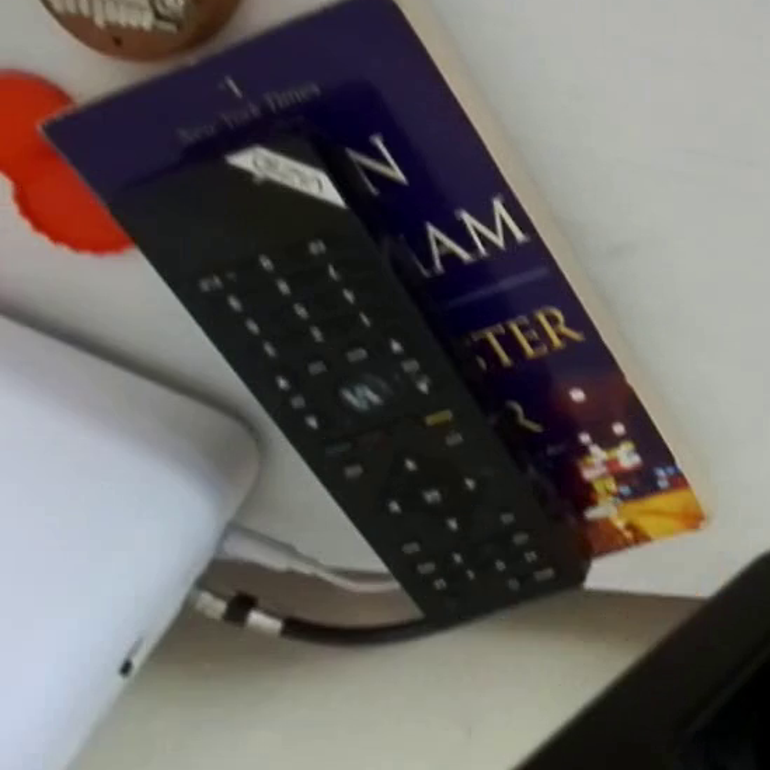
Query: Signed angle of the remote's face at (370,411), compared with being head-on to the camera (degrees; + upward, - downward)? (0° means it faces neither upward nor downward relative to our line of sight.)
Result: -36
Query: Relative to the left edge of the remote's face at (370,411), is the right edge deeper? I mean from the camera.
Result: Nope.
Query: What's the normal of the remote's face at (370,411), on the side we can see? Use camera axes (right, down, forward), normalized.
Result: x=-0.27, y=0.55, z=-0.79
